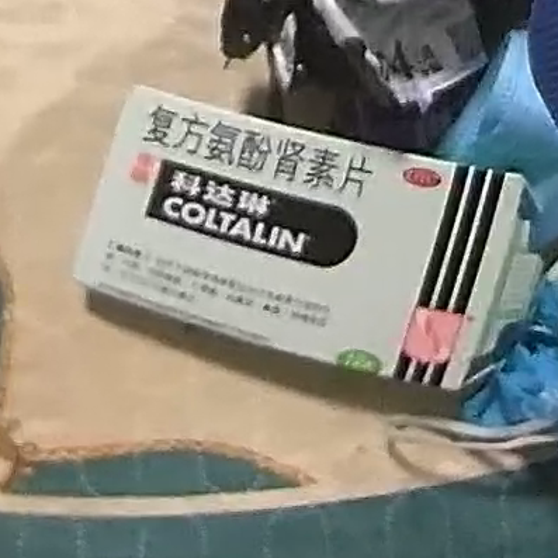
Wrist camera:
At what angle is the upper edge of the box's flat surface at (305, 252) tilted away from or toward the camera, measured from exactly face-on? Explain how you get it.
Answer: Normal (right, down, forward): [-0.19, 0.16, -0.97]
Result: toward the camera by 8 degrees
